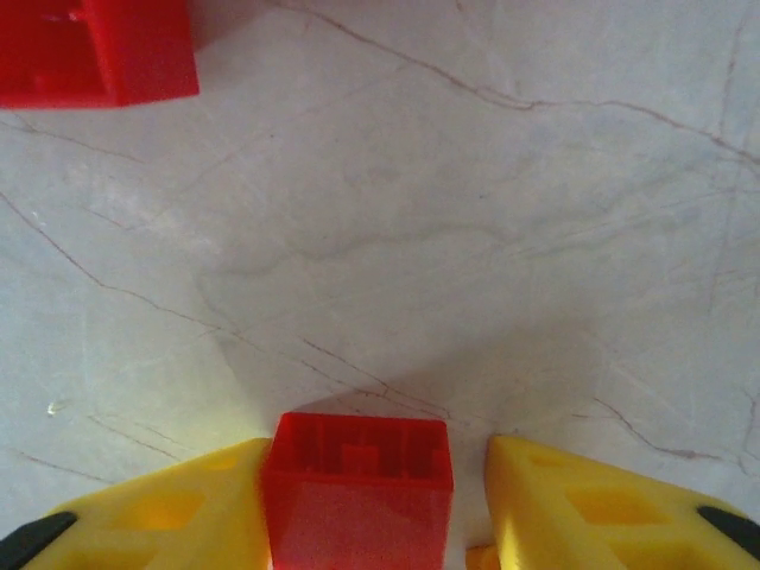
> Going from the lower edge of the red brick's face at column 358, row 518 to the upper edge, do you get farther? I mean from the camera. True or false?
False.
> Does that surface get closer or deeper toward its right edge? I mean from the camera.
Closer.
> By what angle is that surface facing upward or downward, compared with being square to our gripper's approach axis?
Up by 3°.
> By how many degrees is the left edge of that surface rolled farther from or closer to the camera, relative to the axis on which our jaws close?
Farther by 4°.
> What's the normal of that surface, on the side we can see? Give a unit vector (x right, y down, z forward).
[-0.07, 0.39, -0.92]
